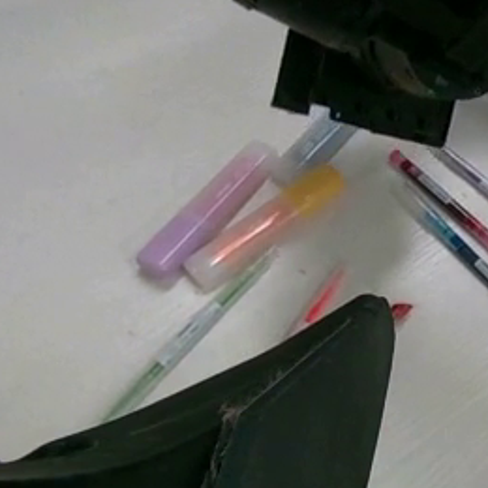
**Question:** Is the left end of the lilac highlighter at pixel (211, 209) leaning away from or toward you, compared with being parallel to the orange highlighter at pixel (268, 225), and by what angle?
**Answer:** toward by 16°

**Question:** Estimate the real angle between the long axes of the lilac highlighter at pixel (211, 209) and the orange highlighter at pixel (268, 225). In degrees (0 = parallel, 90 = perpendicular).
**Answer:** 19°

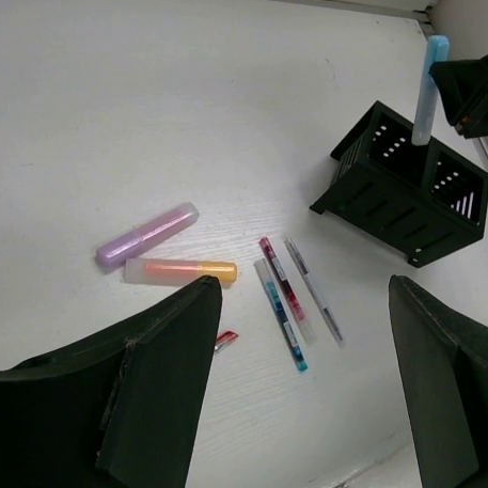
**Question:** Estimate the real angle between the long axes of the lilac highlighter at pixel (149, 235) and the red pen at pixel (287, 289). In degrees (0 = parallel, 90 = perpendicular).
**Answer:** 78°

